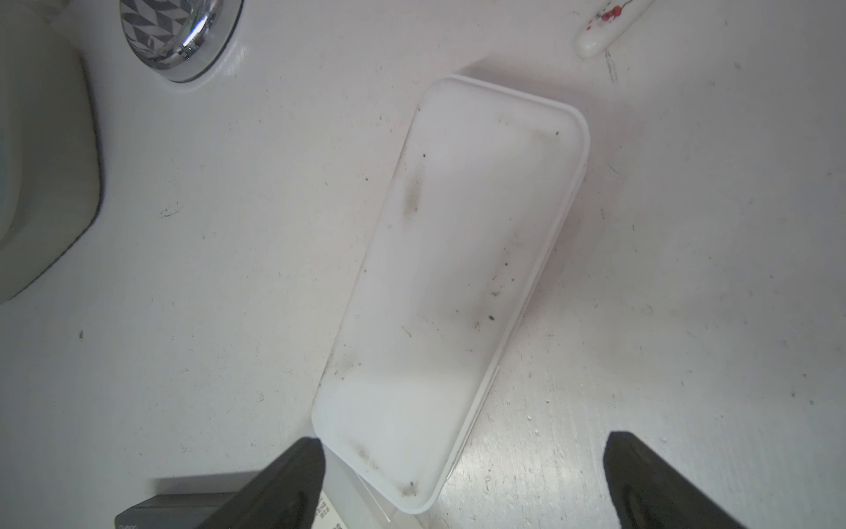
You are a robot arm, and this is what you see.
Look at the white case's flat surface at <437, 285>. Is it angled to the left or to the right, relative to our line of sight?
left
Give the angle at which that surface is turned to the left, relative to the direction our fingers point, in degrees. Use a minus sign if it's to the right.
22
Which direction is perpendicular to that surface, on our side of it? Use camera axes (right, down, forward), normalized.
(-0.38, -0.04, -0.92)
